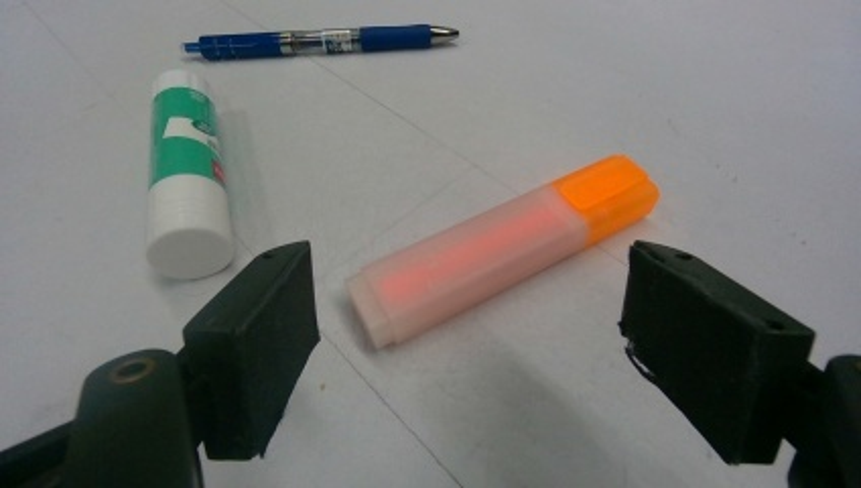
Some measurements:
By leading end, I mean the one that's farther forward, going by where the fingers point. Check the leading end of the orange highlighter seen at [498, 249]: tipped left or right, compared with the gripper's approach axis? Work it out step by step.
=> Ends: right [649, 173]; left [360, 318]
Axis, left to right (right, down, forward): x=0.87, y=-0.41, z=0.27
Fingers: x=-0.01, y=-0.31, z=0.95
Result: Right
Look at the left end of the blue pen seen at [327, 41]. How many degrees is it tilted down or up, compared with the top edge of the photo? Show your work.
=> Ends: left [183, 49]; right [457, 35]
Result: 3 degrees down
